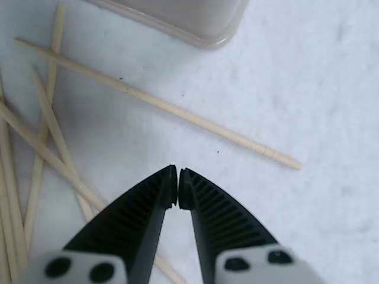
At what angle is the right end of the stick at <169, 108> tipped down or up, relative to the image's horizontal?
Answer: down by 24°
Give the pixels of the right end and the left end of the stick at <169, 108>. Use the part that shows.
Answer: <301, 167> and <15, 39>
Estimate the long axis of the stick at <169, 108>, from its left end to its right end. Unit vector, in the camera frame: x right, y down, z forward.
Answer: (0.91, 0.41, -0.04)
